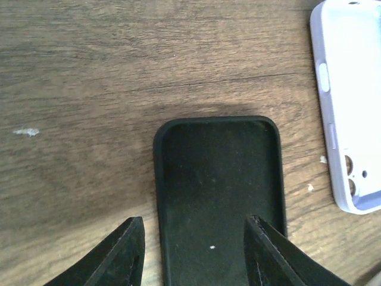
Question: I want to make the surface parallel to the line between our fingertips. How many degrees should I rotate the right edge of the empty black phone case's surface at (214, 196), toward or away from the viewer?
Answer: turn it 19° toward the viewer

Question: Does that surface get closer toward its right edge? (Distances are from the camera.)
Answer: no

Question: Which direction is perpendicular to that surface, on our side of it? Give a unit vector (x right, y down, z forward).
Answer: (0.30, -0.03, -0.95)

